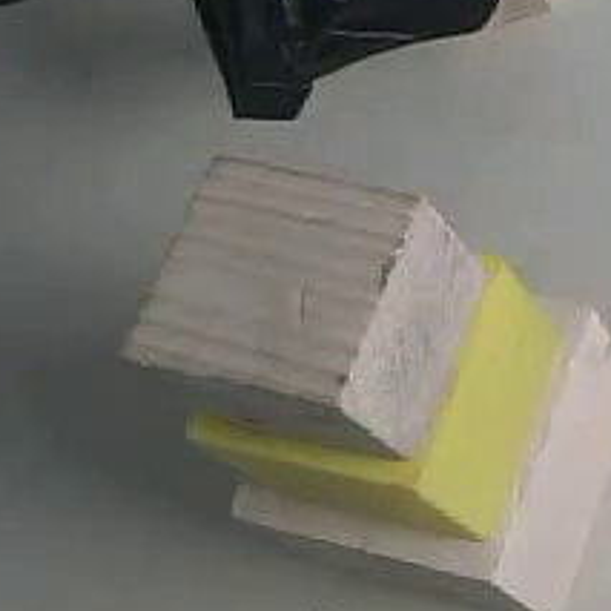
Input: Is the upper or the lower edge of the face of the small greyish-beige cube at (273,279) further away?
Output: Upper.
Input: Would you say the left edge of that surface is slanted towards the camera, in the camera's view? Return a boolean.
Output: False
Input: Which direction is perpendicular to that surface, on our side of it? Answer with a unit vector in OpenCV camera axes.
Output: (-0.39, -0.33, -0.86)
